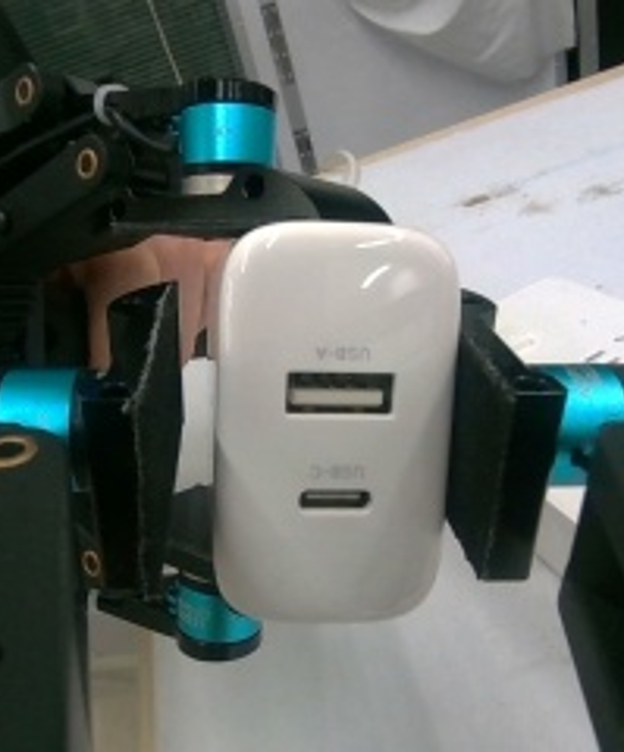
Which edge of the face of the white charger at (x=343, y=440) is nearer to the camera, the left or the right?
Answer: The left edge.
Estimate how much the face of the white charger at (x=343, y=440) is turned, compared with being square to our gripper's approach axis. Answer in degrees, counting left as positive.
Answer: -4
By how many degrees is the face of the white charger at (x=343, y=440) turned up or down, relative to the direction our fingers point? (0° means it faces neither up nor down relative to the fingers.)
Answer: Up by 10 degrees.
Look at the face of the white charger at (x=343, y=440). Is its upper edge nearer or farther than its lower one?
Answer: Nearer.
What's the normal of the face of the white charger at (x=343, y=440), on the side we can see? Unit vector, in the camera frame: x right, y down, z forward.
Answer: (0.17, 0.13, -0.98)
